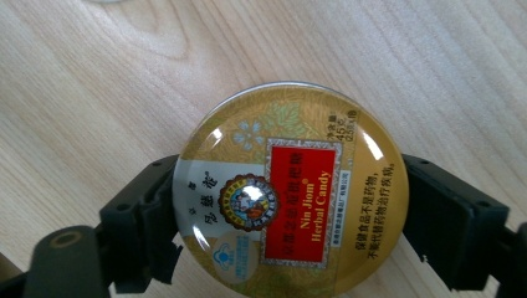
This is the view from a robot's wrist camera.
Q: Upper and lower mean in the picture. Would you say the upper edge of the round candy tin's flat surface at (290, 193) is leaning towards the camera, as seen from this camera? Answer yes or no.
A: Yes
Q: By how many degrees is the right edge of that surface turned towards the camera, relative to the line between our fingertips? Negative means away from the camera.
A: 4
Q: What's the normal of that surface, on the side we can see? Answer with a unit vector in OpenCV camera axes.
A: [-0.06, 0.18, -0.98]
